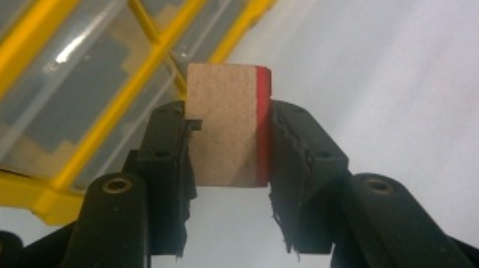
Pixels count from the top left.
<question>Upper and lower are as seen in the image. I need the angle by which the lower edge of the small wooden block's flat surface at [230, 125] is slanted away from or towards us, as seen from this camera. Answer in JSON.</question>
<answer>{"direction": "away", "degrees": 3}</answer>
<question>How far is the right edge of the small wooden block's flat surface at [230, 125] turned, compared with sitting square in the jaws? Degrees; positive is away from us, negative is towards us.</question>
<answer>1</answer>
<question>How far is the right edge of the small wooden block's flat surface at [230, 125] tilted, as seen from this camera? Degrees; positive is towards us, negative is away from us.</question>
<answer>-7</answer>
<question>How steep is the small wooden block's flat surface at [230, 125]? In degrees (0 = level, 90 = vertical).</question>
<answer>22°</answer>
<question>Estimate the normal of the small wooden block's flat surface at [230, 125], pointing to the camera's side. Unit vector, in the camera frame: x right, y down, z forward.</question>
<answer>(0.15, 0.08, -0.99)</answer>
